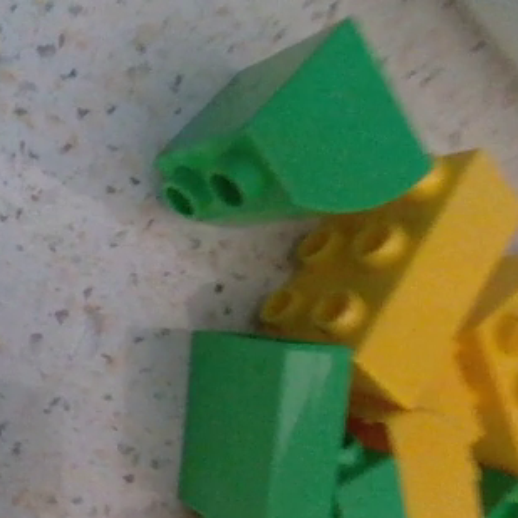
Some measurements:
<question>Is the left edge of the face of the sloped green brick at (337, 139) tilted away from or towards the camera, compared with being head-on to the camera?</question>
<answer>towards</answer>
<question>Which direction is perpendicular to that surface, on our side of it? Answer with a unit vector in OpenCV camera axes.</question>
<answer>(0.58, -0.03, -0.81)</answer>
